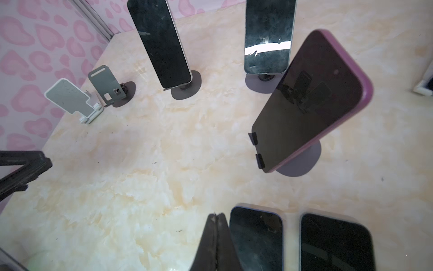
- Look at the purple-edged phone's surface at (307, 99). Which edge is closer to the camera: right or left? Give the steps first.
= Normal (right, down, forward): x=-0.98, y=0.06, z=-0.21
Result: Right.
